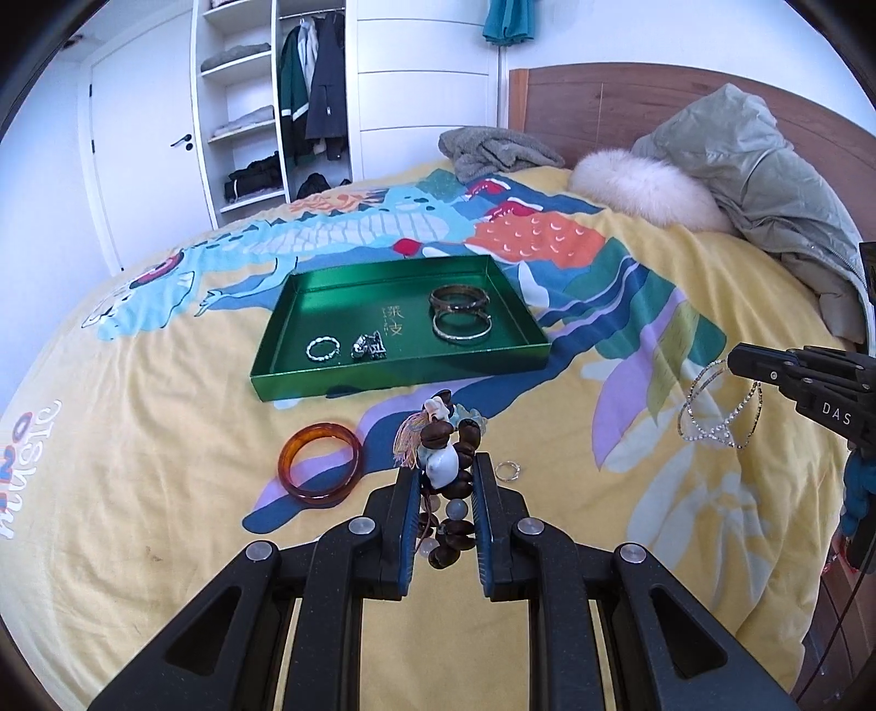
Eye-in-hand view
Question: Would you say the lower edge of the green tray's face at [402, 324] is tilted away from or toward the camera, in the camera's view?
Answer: toward the camera

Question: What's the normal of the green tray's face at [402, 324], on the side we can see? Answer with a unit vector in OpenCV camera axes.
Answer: [0.00, -0.76, -0.65]

